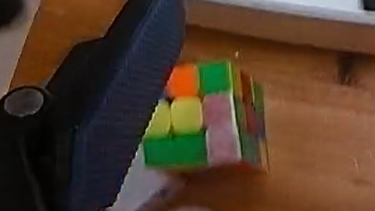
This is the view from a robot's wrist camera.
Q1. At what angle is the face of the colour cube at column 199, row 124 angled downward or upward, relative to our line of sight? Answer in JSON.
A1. {"direction": "up", "degrees": 10}

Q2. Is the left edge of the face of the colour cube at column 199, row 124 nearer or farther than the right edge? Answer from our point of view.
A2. Farther

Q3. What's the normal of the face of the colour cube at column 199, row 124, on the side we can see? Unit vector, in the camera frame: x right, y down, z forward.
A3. x=-0.39, y=-0.19, z=-0.90

